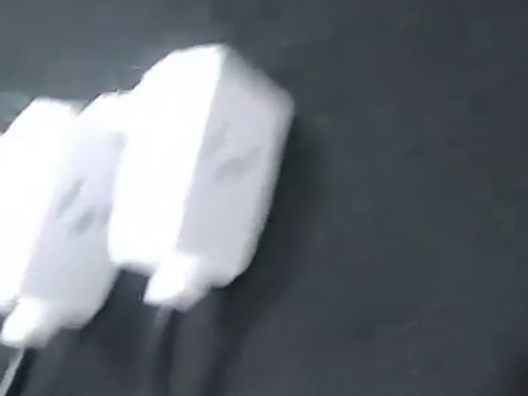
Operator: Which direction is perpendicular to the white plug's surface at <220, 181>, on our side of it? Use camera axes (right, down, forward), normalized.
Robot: (0.69, -0.02, -0.72)
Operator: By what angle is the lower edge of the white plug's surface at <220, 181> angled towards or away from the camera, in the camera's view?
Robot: 3° towards
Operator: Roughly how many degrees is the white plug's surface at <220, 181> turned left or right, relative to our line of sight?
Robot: 41° right
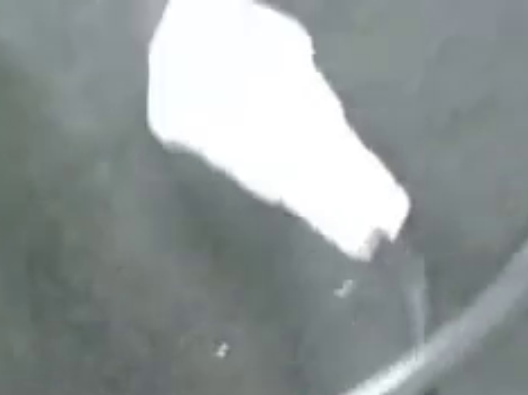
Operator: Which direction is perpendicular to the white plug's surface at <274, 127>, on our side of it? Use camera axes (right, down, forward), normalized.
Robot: (-0.02, -0.02, -1.00)
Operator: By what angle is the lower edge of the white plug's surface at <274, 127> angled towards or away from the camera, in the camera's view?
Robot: 5° towards
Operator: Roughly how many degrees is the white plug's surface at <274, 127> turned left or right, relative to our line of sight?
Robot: 1° left
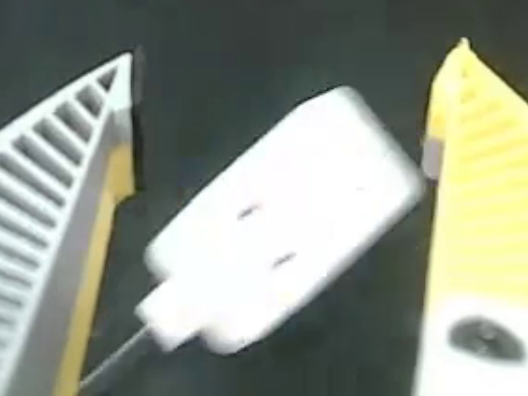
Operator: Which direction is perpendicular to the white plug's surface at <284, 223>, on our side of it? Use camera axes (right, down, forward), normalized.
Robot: (0.16, -0.05, -0.99)
